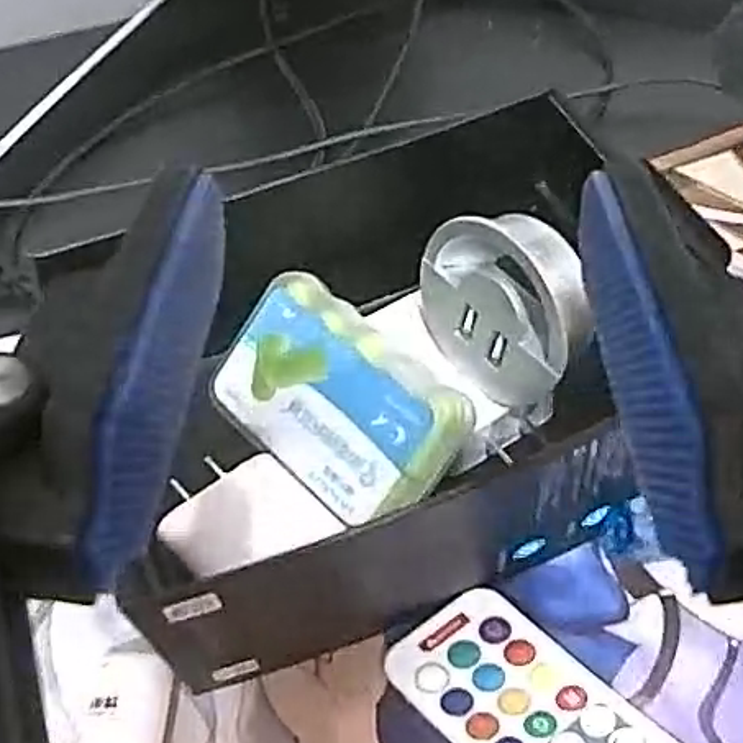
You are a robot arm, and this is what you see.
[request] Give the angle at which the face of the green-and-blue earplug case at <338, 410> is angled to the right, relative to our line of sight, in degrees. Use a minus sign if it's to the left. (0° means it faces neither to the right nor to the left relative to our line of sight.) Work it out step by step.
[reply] Normal (right, down, forward): (-0.50, -0.16, -0.85)
Result: -32
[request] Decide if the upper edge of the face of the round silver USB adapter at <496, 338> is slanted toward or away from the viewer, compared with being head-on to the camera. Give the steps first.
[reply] Normal (right, down, forward): (-0.74, 0.45, -0.50)
Result: toward the viewer
